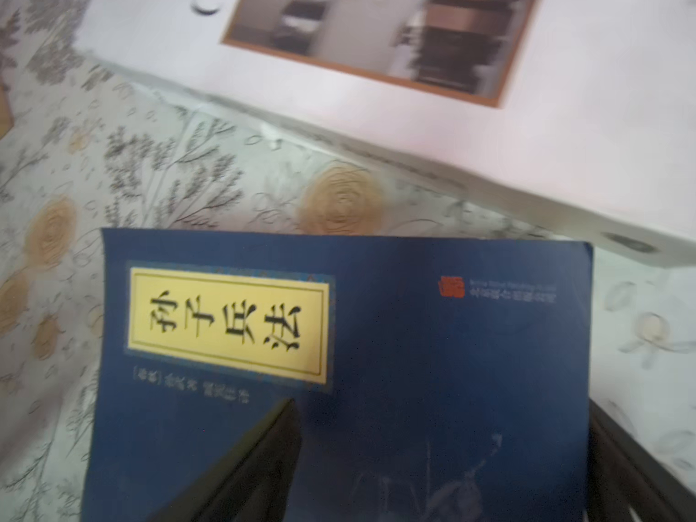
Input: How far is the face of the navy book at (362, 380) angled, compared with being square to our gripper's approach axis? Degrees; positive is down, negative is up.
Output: -30
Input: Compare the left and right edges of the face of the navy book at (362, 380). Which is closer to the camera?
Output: right
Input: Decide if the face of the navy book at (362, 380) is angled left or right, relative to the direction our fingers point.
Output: left
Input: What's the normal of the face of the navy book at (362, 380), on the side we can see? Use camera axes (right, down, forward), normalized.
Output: (-0.52, 0.00, -0.85)
